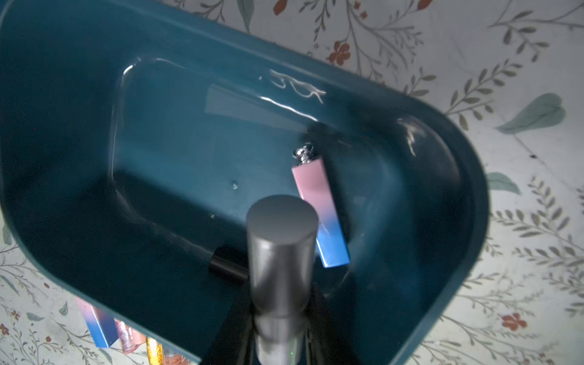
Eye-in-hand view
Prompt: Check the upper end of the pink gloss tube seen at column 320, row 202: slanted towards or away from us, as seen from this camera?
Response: Towards us

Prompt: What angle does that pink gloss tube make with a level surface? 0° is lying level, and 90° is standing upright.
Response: 1 degree

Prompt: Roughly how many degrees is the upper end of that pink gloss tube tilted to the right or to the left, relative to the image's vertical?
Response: To the left by 18 degrees

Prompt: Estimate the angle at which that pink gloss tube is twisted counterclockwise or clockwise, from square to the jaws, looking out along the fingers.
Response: Counterclockwise by 22 degrees

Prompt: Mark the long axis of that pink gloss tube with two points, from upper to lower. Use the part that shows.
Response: column 301, row 145 and column 340, row 265

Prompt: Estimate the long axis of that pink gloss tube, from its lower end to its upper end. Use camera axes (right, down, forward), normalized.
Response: [-0.34, -0.92, -0.20]

